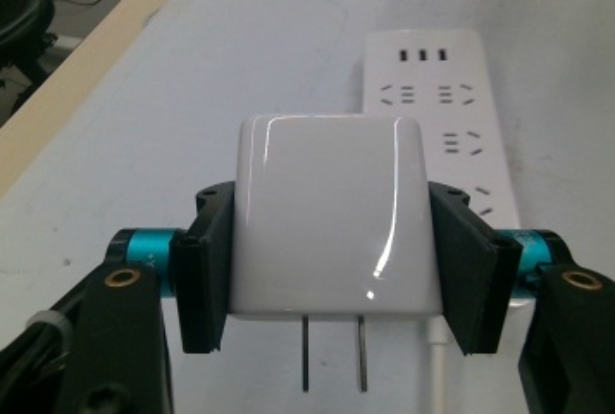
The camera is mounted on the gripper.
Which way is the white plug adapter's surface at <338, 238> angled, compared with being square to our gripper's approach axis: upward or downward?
Upward
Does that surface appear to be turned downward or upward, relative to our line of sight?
Upward
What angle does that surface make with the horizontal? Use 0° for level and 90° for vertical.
15°
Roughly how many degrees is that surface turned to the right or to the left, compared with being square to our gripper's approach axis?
1° to the left
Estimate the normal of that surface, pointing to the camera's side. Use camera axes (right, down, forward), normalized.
x=0.02, y=-0.28, z=-0.96
